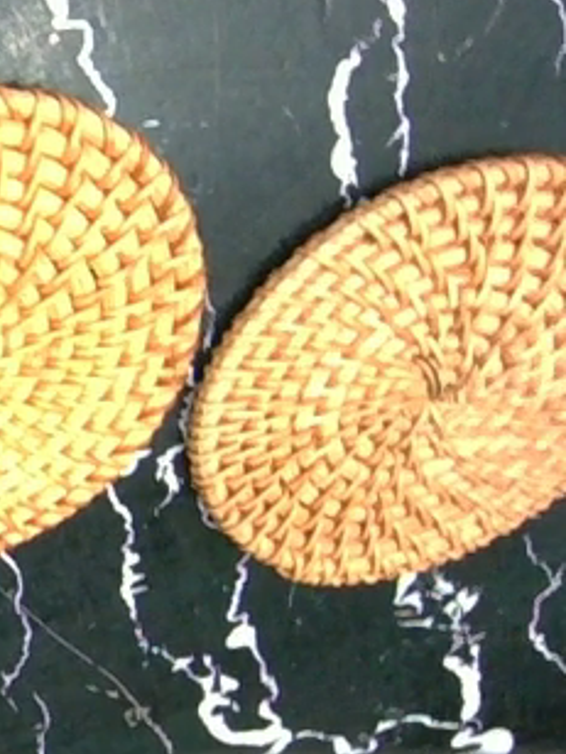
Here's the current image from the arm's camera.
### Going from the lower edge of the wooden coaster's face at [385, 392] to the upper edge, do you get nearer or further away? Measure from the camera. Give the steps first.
Normal (right, down, forward): x=0.54, y=0.43, z=-0.72
Result: Nearer

